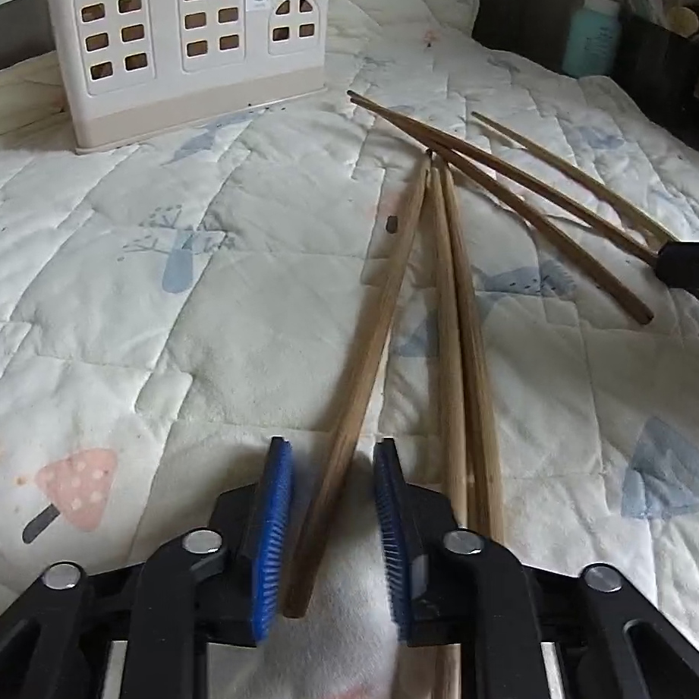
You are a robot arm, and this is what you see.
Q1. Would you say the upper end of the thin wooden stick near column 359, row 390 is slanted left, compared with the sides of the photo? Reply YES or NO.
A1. NO

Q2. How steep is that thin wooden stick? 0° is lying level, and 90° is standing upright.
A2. 1°

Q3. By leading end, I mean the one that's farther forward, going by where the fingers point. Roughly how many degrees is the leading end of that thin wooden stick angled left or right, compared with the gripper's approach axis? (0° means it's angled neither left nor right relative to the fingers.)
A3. right by 19°

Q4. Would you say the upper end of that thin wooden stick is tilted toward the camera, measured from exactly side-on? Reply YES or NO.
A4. NO

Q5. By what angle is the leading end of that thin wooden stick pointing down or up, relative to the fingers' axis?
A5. up by 32°

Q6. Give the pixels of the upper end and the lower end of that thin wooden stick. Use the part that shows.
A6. column 426, row 159 and column 286, row 616

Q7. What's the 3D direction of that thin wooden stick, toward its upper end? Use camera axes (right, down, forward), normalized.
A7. x=0.25, y=-0.72, z=0.64

